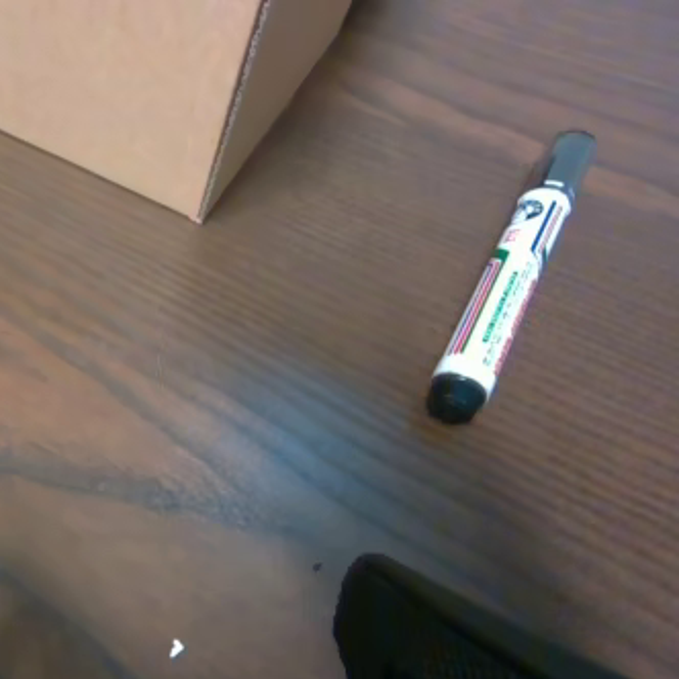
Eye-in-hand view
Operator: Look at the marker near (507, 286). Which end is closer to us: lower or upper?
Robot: The lower end
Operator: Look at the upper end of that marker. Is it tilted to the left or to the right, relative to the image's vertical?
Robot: To the right
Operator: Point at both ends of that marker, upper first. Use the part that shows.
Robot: (582, 132) and (442, 421)
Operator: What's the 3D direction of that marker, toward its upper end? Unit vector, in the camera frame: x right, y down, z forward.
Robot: (0.37, -0.66, 0.65)
